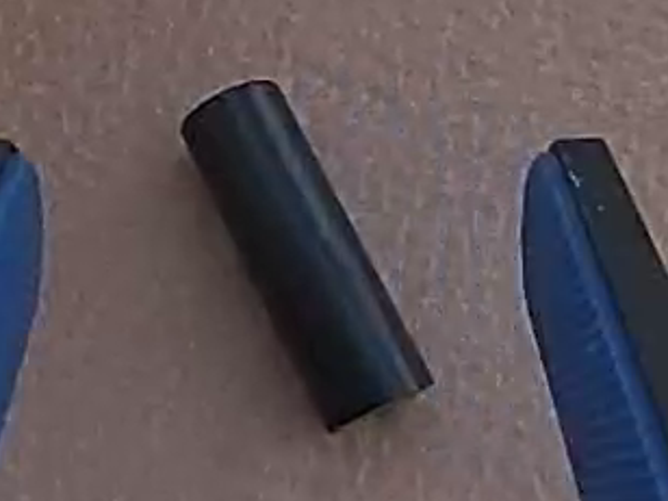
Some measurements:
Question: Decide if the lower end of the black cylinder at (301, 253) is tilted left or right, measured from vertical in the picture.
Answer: Right

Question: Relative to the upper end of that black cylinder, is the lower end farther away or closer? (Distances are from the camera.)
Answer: Closer

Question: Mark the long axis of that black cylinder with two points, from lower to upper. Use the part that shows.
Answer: (380, 414) and (223, 90)

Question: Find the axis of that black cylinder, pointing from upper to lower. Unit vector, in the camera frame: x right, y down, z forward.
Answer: x=0.43, y=0.88, z=-0.19

